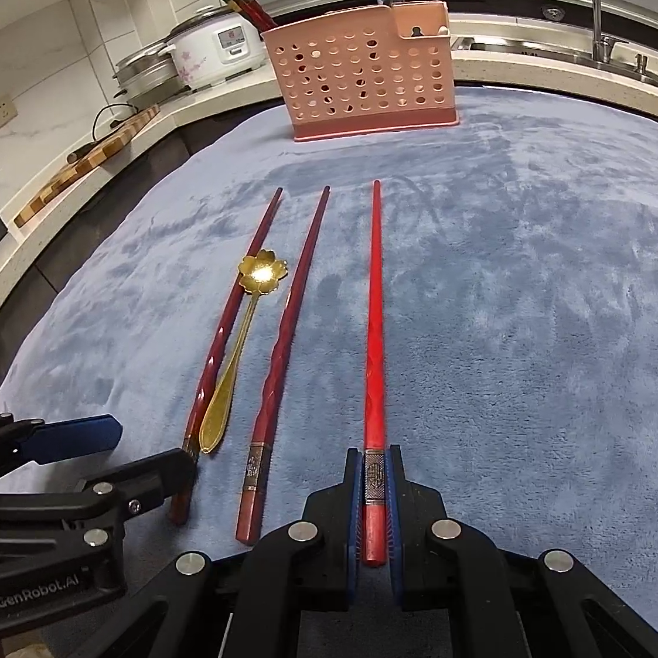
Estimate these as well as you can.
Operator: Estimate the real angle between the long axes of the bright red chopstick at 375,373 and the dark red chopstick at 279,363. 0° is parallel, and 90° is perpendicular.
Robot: 3°
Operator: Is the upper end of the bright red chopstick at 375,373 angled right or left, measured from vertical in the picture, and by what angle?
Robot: 1° right
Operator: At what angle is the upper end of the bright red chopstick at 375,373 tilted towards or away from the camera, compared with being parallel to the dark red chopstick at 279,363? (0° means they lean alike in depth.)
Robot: 2° away
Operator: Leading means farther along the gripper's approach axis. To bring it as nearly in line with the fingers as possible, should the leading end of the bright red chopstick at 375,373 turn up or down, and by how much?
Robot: turn it 38° down
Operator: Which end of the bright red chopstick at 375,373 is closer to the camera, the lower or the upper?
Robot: lower
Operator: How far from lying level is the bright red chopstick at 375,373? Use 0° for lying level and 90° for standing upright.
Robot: 3°
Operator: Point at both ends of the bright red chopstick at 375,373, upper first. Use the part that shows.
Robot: 376,180 and 373,565
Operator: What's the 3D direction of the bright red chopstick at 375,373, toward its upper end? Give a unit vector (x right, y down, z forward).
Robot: [0.09, -0.73, 0.68]
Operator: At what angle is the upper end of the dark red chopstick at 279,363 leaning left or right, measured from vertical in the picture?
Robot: 13° right
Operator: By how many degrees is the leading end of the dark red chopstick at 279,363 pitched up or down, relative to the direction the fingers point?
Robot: 41° up
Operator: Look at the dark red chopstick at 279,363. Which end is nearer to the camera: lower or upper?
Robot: lower
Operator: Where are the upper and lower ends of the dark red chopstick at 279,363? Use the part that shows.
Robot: 327,186 and 247,544
